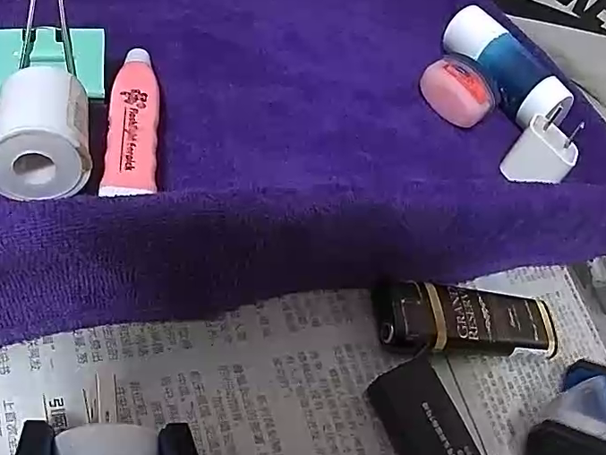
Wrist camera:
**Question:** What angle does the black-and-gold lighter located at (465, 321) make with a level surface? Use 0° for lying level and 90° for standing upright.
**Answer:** 0 degrees

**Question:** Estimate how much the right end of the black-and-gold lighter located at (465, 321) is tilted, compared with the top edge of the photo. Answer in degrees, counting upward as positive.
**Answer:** -5

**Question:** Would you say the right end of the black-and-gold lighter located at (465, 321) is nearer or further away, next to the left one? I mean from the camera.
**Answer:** further away

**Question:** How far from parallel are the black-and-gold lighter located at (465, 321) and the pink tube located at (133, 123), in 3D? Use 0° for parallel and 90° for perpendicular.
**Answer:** 87 degrees

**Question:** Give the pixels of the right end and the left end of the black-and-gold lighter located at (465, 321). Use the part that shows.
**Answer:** (560, 329) and (369, 313)

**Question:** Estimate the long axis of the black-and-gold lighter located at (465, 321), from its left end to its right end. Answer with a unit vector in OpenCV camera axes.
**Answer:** (0.91, 0.11, 0.39)

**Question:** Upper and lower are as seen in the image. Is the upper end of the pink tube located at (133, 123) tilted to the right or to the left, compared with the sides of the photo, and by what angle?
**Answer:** 4 degrees right

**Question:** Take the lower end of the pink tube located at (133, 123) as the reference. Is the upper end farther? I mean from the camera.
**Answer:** yes

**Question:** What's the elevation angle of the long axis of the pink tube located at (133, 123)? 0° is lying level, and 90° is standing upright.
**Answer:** 0 degrees

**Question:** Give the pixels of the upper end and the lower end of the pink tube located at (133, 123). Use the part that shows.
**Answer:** (138, 48) and (127, 197)

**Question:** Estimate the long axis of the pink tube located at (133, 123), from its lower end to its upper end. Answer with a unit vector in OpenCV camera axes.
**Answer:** (-0.13, -0.77, 0.63)

